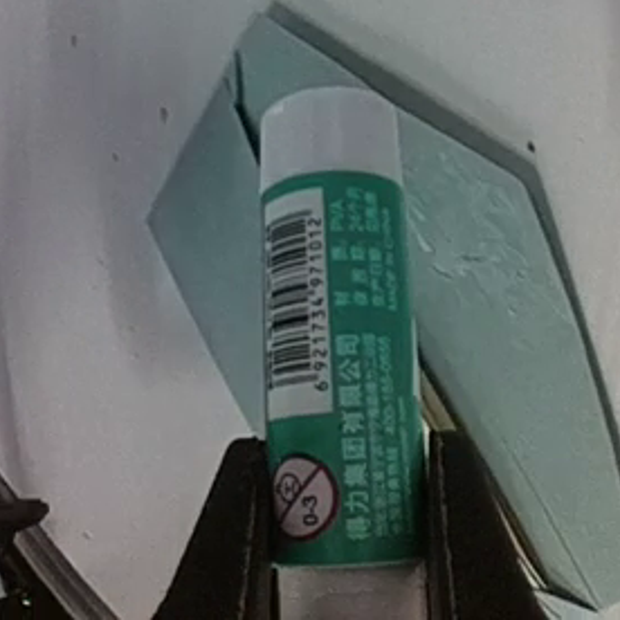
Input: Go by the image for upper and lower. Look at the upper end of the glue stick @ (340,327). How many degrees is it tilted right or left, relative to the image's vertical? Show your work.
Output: Ends: upper (336,88); lower (345,566)
Result: 1° left
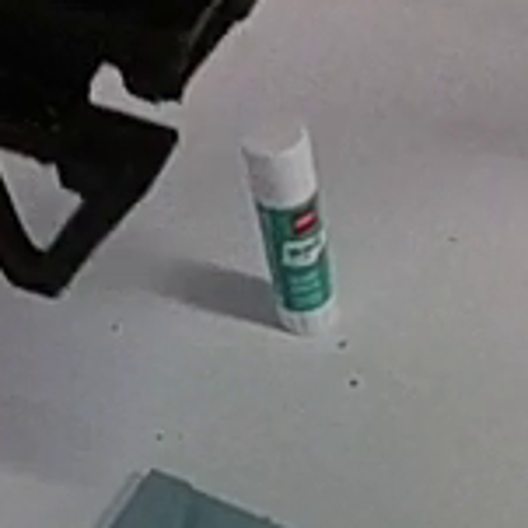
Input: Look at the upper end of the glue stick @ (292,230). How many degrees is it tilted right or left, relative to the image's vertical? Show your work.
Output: Ends: upper (271,126); lower (313,334)
Result: 12° left
